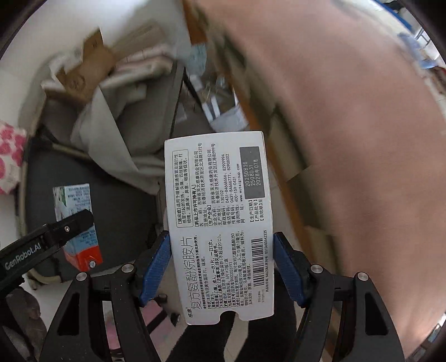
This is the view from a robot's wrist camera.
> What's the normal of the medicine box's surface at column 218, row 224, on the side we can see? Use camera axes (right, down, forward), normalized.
x=0.03, y=-0.12, z=-0.99
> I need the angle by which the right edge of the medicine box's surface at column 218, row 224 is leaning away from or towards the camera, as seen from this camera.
0 deg
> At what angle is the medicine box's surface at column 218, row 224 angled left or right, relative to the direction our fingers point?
1 deg right
